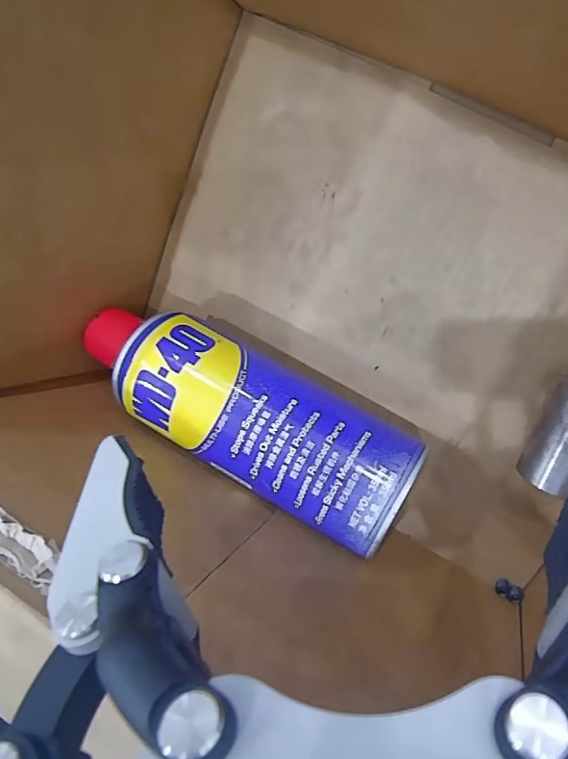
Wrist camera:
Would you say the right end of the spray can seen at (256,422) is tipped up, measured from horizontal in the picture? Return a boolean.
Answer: False
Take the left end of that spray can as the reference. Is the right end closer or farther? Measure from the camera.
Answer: Closer.
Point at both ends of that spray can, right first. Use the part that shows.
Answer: (400,508) and (90,322)
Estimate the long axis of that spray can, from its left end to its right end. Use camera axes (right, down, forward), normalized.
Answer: (0.81, 0.48, -0.33)
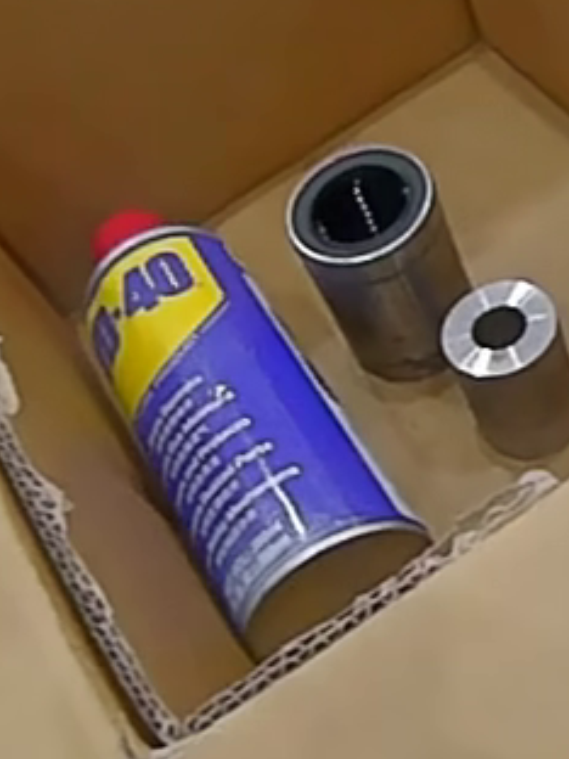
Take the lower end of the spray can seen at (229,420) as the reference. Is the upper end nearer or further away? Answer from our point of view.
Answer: Further away.
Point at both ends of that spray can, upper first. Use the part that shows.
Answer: (114,217) and (339,612)
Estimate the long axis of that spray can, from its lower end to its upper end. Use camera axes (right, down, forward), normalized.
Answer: (-0.39, -0.64, 0.66)
